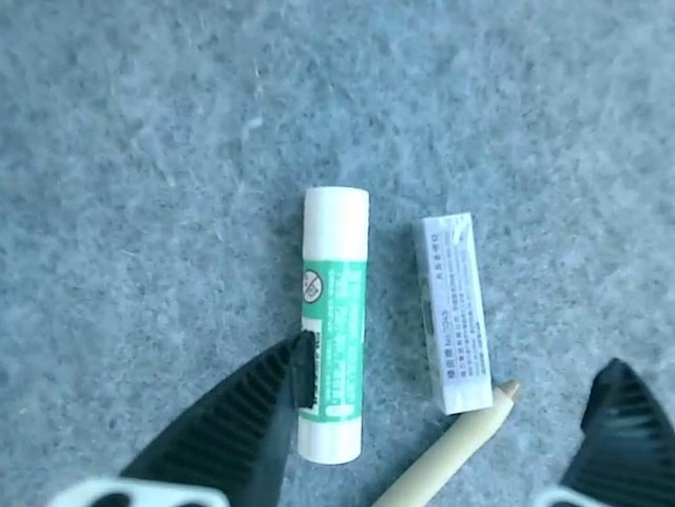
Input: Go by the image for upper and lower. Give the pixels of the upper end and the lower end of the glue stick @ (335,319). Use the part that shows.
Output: (334,187) and (337,464)
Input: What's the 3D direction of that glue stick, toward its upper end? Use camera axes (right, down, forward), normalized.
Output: x=-0.01, y=-1.00, z=0.03
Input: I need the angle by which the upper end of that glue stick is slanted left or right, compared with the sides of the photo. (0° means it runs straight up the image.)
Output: Left by 1°
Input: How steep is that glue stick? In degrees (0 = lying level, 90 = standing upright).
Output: 2°
